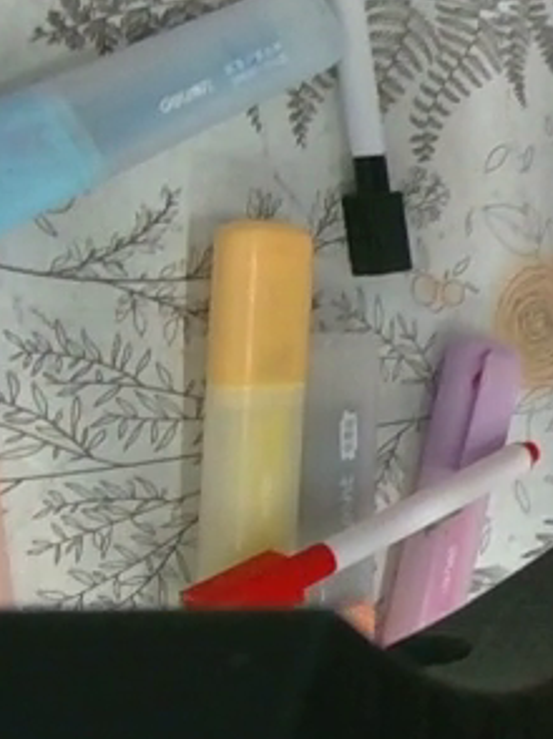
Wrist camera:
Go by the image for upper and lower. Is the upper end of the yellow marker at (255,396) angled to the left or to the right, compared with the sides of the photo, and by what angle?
To the right by 2 deg.
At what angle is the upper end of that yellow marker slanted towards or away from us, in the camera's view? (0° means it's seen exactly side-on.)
Towards us by 10 deg.
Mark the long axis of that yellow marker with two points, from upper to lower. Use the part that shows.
(261,223) and (250,574)
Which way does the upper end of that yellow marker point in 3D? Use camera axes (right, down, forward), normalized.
[0.02, -0.99, -0.14]
